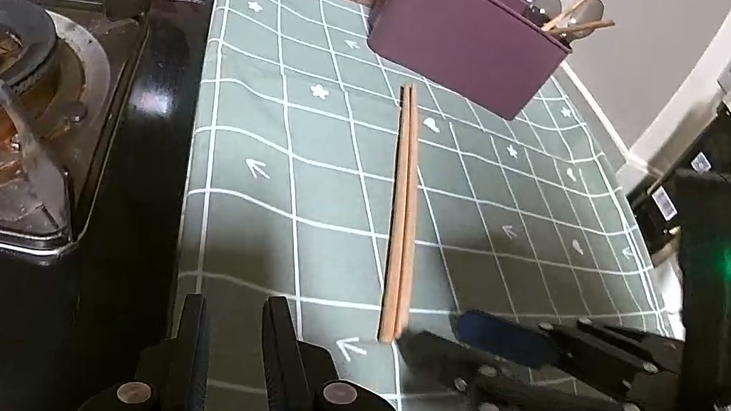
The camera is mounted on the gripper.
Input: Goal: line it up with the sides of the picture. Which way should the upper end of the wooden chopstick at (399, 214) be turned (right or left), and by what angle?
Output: turn it left by 5°
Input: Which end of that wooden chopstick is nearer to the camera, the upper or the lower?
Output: lower
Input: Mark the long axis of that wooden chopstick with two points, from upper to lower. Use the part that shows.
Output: (405, 85) and (383, 343)
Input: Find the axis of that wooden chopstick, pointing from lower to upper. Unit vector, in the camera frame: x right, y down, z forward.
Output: x=0.11, y=-0.70, z=0.70
